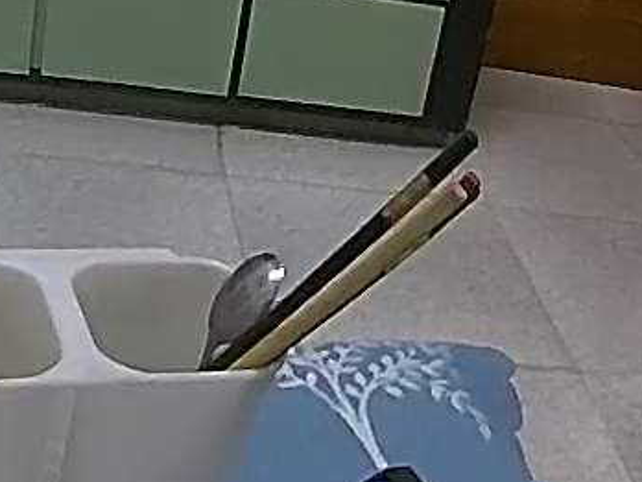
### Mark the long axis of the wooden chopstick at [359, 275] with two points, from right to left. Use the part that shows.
[477, 176] and [238, 372]

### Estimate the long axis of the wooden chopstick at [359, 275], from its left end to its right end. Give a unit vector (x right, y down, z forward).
(0.68, -0.57, -0.47)

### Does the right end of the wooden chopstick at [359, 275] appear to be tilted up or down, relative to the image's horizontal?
Up.

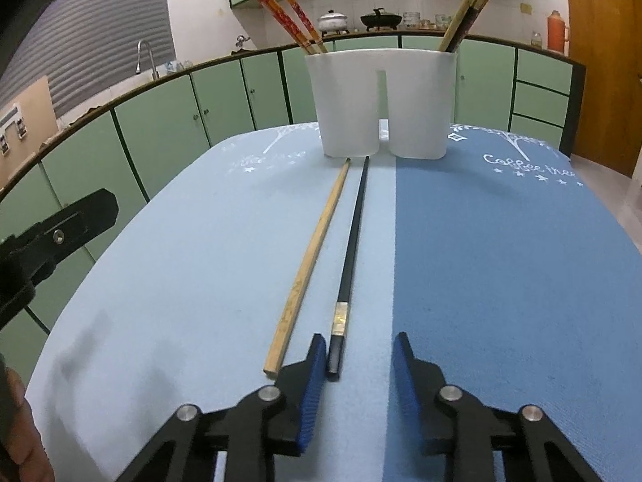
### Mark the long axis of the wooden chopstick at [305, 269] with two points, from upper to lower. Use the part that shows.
[348, 163] and [269, 378]

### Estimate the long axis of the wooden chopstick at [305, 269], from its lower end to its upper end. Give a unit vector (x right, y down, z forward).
(0.23, -0.63, 0.74)

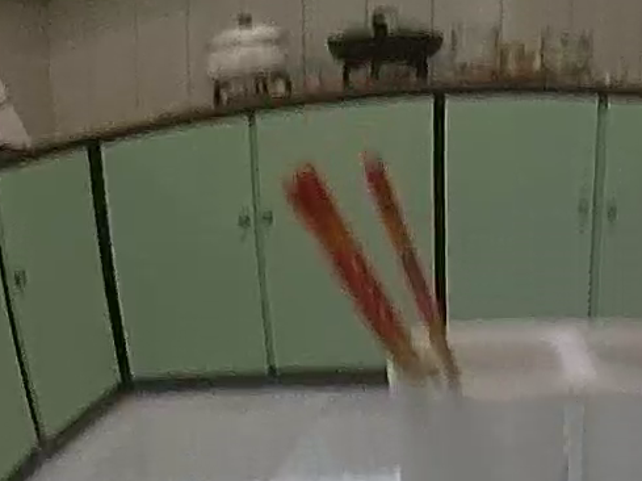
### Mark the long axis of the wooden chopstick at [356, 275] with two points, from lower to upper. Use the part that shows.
[419, 382] and [294, 170]

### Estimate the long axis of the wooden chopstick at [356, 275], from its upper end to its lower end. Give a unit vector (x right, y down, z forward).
(0.47, 0.78, 0.41)

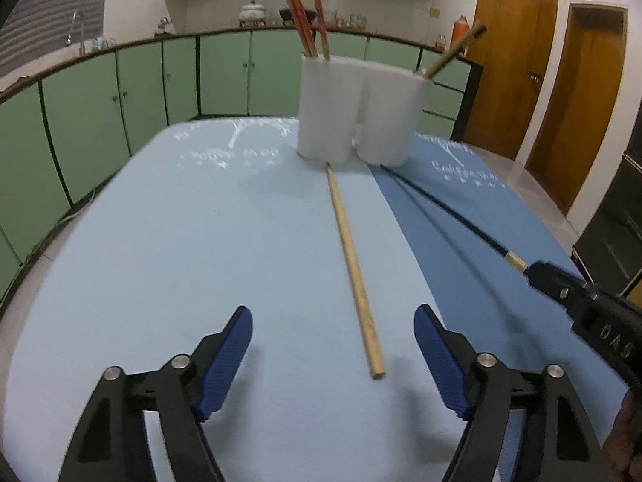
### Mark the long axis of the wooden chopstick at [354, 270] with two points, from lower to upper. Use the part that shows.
[379, 378] and [327, 162]

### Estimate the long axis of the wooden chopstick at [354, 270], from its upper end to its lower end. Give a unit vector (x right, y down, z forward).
(0.10, 0.68, -0.73)

